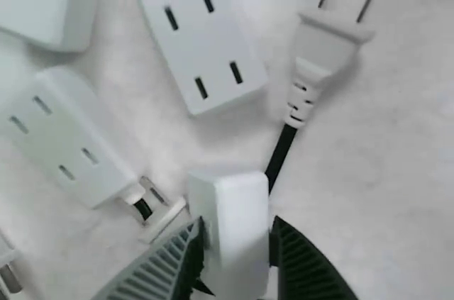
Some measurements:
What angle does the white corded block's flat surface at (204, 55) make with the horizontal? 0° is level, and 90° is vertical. 3°.
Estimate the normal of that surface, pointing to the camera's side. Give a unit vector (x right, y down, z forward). x=0.03, y=0.30, z=-0.95
